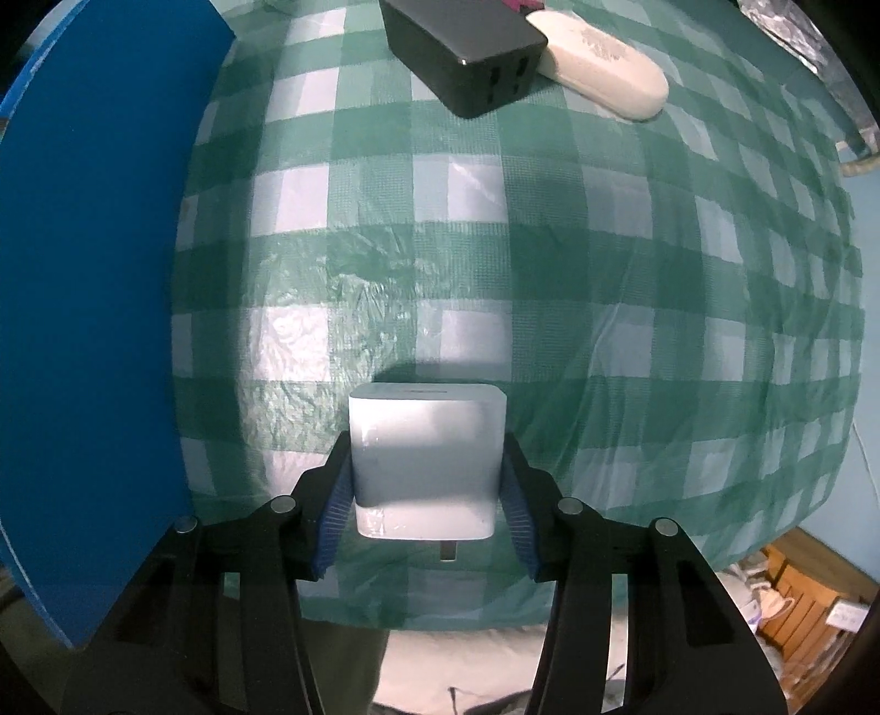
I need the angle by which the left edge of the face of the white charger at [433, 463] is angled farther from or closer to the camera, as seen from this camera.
1° closer to the camera

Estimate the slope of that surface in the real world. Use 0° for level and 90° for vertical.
2°

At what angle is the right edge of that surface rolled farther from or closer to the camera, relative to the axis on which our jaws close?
1° closer to the camera

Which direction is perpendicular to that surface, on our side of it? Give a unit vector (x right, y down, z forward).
(0.03, 0.06, -1.00)

